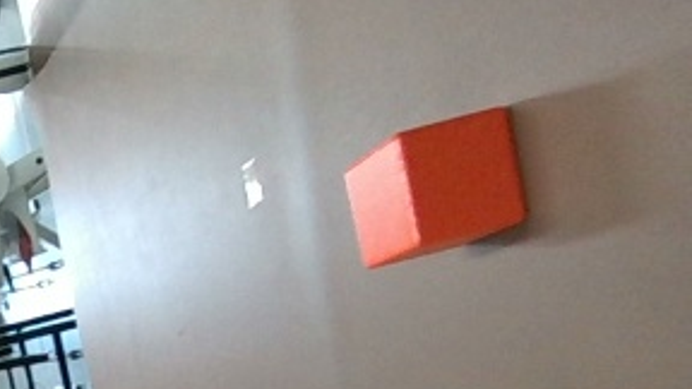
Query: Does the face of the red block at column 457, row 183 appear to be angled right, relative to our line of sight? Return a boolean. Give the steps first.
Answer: Normal (right, down, forward): (0.41, -0.17, -0.90)
Result: true
